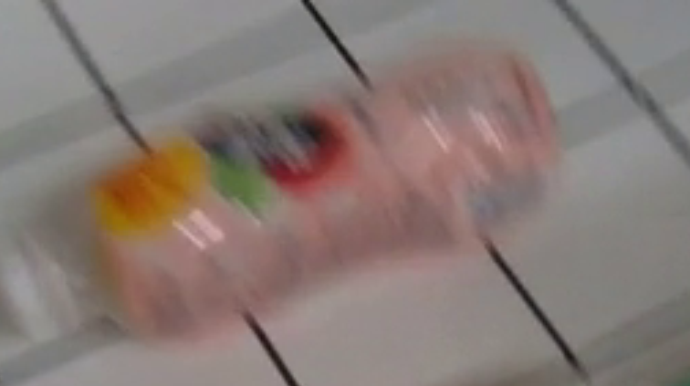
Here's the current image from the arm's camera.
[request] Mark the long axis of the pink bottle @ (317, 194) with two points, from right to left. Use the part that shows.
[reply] (551, 111) and (95, 274)
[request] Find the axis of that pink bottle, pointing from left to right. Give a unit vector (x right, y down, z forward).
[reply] (0.88, -0.29, 0.37)
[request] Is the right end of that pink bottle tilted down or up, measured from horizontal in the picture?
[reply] up
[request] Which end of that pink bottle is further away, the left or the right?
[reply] right
